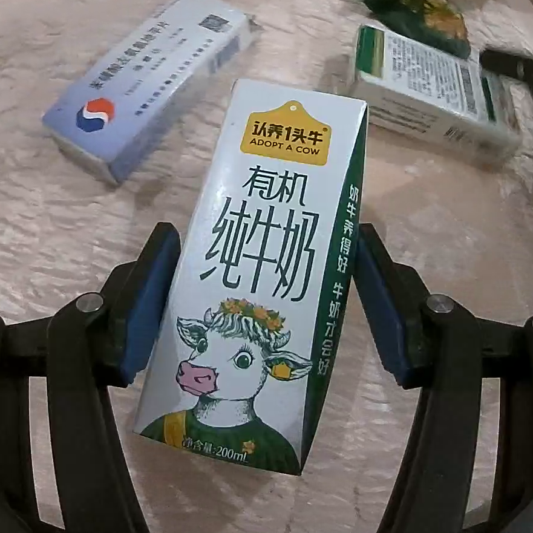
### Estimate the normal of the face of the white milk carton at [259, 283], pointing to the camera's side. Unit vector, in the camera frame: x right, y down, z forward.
x=-0.03, y=-0.12, z=-0.99

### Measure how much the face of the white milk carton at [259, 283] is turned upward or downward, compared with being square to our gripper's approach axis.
41 degrees upward

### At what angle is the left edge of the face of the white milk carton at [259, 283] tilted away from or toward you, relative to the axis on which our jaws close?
3 degrees away from me

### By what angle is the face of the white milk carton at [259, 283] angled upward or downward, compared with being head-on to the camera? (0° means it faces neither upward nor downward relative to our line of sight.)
4 degrees upward

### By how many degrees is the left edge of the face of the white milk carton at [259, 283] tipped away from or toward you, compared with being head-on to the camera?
3 degrees away from me

